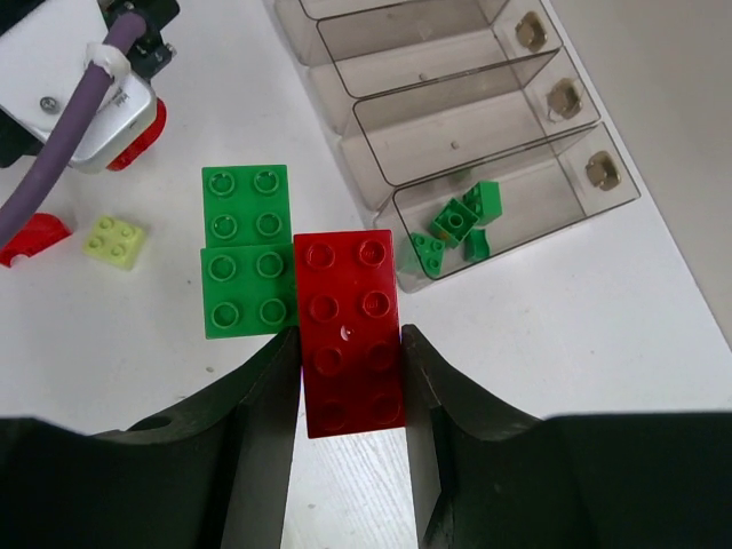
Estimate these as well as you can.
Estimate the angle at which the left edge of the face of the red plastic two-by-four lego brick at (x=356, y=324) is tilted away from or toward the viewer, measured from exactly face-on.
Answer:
6° toward the viewer
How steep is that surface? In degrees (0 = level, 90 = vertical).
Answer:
9°
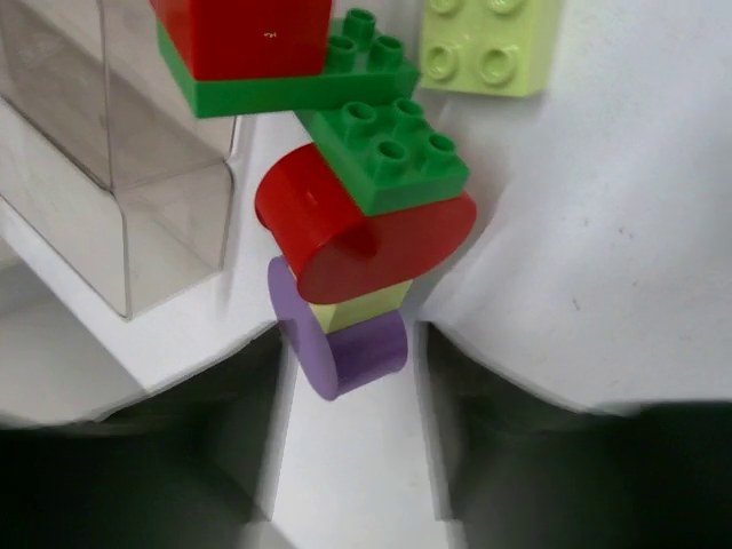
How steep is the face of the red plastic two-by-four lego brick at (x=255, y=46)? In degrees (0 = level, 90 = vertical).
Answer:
63°
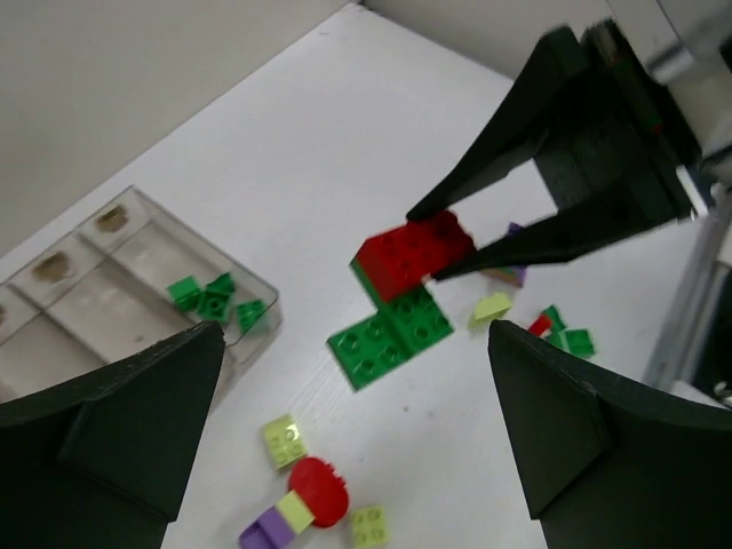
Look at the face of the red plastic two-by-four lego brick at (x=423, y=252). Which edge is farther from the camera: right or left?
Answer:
the right edge
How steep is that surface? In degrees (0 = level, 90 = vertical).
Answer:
15°
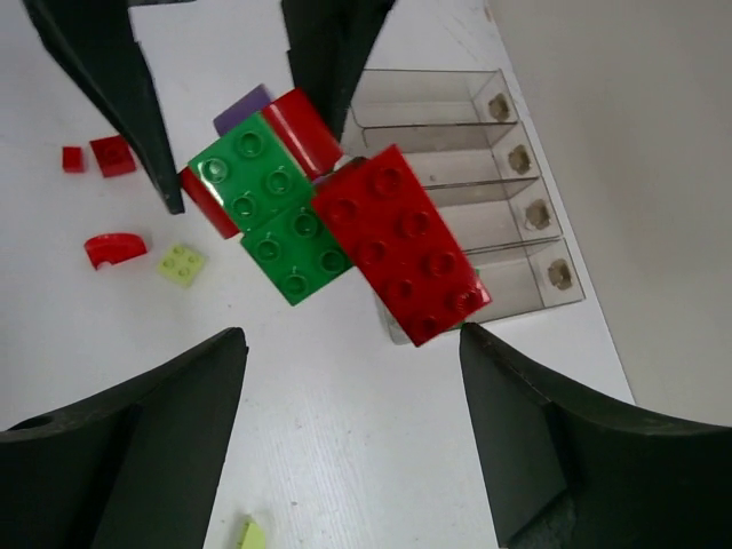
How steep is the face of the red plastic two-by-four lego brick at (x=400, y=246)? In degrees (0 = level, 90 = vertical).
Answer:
35°
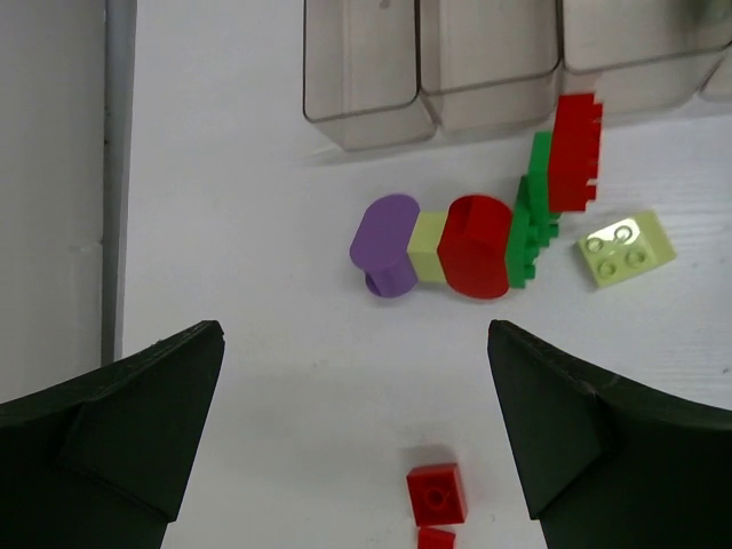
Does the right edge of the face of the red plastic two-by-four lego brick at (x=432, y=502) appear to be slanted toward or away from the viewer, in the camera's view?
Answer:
toward the viewer
